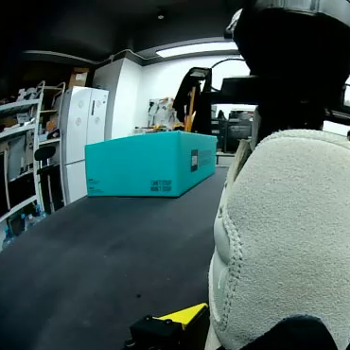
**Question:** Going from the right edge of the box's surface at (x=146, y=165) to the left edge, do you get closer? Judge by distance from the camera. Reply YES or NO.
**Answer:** NO

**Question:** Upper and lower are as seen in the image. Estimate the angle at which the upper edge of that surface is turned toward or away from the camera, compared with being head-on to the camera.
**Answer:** 9 degrees toward

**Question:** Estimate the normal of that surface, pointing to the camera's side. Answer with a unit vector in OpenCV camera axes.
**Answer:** x=-0.40, y=0.17, z=-0.90

